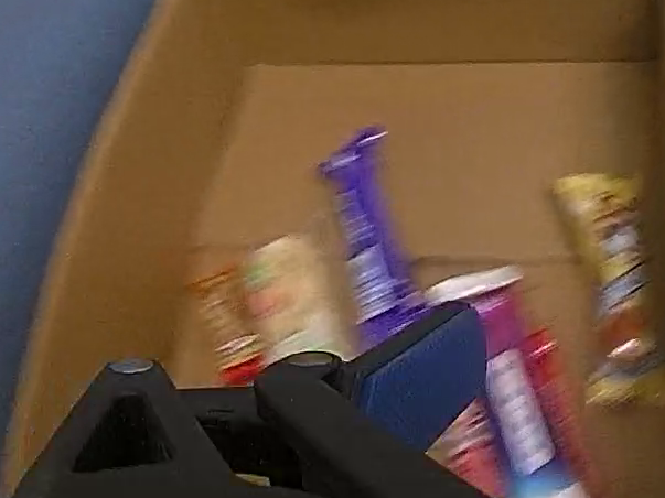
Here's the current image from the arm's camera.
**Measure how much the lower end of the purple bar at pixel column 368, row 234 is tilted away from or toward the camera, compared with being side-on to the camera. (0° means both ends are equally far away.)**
23° toward.

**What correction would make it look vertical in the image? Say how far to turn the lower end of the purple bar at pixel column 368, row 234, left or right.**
Turn it 15° left.

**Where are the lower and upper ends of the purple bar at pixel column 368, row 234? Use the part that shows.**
column 397, row 335 and column 343, row 131

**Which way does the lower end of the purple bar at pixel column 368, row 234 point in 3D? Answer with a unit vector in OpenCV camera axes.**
x=0.22, y=0.90, z=-0.37

